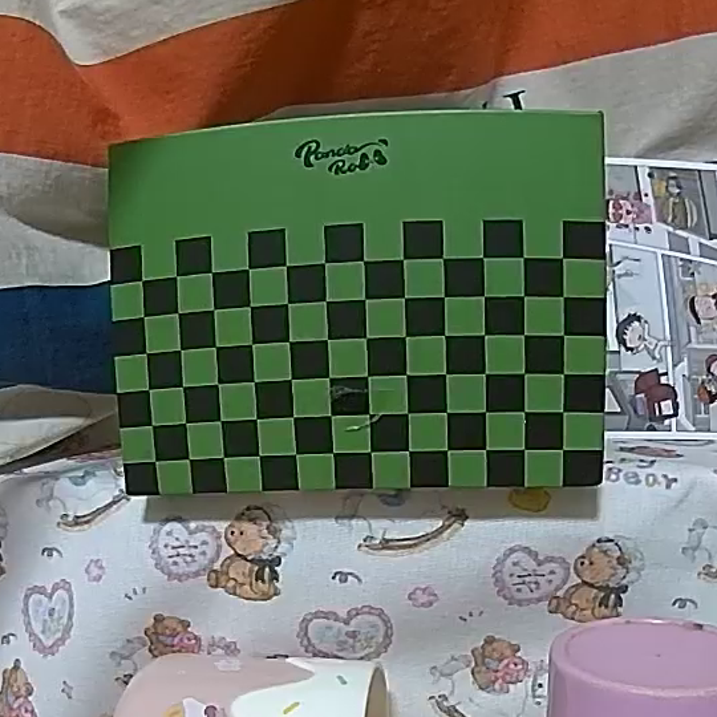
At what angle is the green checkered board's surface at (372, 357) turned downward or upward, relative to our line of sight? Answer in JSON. {"direction": "down", "degrees": 4}
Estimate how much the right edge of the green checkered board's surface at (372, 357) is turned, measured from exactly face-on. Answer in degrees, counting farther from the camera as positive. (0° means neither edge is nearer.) -6
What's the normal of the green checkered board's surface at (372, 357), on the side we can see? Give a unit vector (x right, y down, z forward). [-0.12, 0.07, -0.99]
